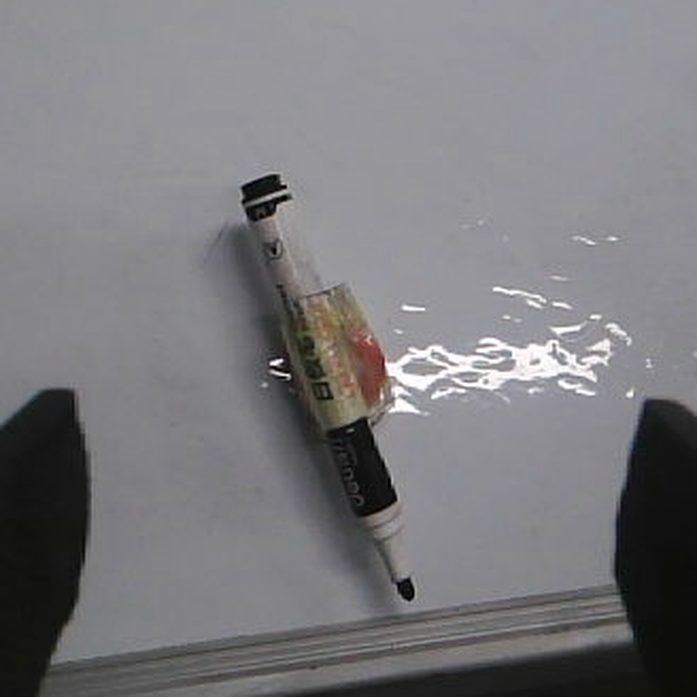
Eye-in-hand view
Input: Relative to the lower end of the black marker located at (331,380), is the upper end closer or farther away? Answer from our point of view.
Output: Closer.
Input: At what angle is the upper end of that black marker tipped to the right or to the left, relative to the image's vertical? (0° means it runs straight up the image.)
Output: 20° left.
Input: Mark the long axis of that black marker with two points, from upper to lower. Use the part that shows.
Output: (258,179) and (410,598)
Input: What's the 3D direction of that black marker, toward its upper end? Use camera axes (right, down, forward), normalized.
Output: (-0.34, -0.93, -0.14)
